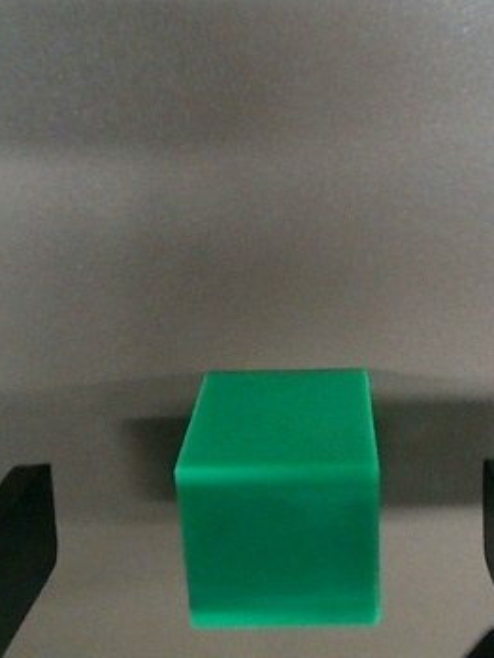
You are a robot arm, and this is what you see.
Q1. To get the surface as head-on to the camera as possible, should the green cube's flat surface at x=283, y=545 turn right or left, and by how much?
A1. Turn it right by 4°.

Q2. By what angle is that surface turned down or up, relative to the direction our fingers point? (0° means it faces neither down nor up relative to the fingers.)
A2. Down by 7°.

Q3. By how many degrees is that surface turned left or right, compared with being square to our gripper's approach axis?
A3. Left by 1°.

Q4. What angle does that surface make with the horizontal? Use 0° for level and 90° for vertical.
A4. 3°.

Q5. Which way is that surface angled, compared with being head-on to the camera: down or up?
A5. Down.

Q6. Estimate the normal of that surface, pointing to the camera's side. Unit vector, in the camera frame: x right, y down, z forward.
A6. [-0.10, 0.39, -0.91]

